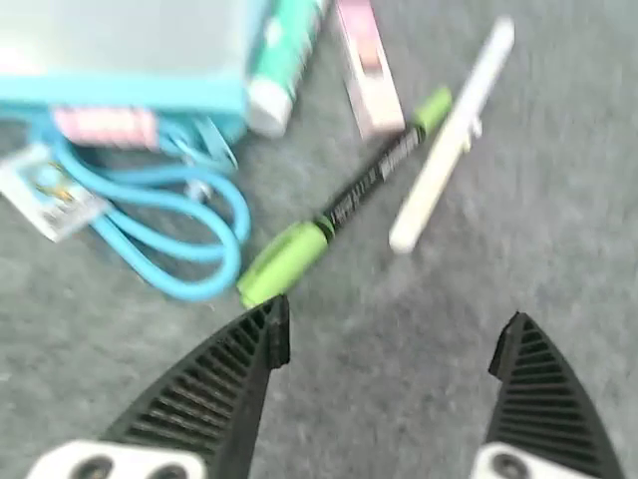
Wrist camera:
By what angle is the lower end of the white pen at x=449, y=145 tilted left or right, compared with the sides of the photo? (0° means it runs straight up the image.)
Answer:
left by 26°
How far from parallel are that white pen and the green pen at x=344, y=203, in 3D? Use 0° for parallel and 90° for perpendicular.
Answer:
14°
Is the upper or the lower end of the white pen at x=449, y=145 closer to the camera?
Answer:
lower
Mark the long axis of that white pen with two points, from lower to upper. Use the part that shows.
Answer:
x=396, y=253 and x=511, y=17
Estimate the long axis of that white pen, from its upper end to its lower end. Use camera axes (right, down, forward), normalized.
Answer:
x=-0.46, y=0.81, z=-0.35
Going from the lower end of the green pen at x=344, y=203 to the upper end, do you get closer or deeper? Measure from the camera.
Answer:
deeper
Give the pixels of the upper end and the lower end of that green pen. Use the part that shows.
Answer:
x=453, y=94 and x=242, y=306
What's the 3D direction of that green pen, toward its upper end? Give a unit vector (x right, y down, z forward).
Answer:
x=0.65, y=-0.66, z=0.38
